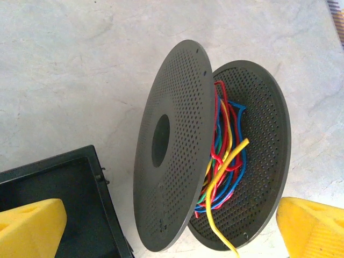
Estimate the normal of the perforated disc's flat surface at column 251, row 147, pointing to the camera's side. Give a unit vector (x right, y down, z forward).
x=-0.91, y=-0.20, z=-0.38
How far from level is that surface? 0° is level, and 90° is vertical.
88°
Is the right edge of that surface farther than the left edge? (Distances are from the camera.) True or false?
false
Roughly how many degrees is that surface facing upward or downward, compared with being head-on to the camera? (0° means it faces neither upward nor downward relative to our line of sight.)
13° up
